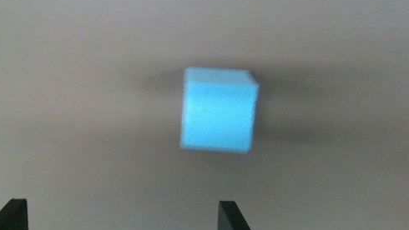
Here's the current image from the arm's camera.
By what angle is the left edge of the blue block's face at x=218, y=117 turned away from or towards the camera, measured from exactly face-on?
4 deg towards.

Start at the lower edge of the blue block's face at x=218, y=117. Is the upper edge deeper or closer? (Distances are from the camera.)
Closer.

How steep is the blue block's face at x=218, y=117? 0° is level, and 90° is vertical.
6 deg.

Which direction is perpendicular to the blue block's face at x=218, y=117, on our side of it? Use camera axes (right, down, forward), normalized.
[0.02, 0.28, -0.96]

